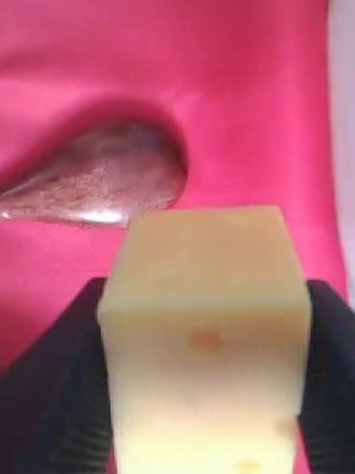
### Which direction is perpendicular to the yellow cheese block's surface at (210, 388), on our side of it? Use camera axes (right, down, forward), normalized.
(-0.01, 0.58, -0.82)

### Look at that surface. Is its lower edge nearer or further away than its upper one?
Further away

